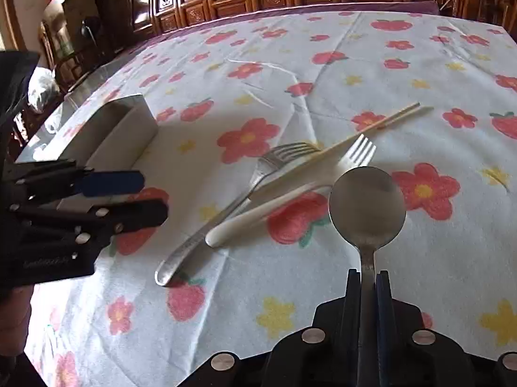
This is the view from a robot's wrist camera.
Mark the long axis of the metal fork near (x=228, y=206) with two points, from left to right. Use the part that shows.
(x=157, y=283) and (x=307, y=135)
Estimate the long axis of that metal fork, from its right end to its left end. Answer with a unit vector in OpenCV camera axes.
[-0.71, 0.67, -0.23]
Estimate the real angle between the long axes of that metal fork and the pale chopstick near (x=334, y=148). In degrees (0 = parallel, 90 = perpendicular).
15 degrees
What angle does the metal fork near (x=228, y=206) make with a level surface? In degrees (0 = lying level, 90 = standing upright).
3 degrees
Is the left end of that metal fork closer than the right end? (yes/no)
Yes
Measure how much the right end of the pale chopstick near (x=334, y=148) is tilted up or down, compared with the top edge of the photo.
29 degrees up
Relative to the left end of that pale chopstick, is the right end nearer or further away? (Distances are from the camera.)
Further away
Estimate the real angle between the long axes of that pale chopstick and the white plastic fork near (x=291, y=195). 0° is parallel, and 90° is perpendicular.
3 degrees
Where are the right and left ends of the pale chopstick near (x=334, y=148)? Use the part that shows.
(x=420, y=104) and (x=250, y=197)
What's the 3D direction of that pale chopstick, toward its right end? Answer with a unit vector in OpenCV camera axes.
[0.86, -0.51, 0.07]
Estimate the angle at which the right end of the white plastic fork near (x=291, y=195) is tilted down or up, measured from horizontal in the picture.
29 degrees up
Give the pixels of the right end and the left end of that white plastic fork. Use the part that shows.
(x=377, y=149) and (x=207, y=243)
